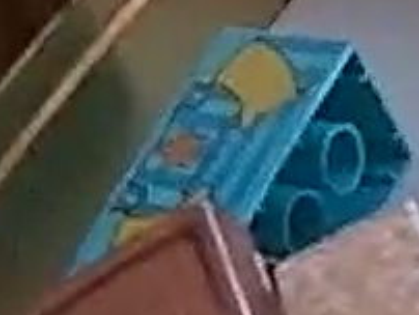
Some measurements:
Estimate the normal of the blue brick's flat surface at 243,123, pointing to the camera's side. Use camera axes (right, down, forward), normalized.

[-0.49, -0.67, -0.56]

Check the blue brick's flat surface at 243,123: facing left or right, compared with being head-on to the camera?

Left.

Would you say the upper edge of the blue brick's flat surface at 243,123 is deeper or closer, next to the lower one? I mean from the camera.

Deeper.

